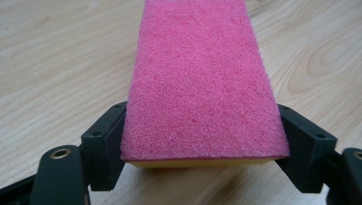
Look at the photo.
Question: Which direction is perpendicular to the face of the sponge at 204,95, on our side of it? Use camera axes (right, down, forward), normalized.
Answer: [-0.03, -0.48, -0.88]

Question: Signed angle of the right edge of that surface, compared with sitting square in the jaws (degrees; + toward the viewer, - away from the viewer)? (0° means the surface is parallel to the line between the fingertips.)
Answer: 2

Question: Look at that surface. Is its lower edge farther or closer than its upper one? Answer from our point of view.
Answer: closer

